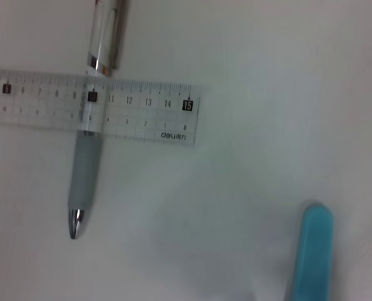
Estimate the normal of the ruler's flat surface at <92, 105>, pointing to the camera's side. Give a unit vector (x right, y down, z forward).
(-0.28, -0.04, -0.96)
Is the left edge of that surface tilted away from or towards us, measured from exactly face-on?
away
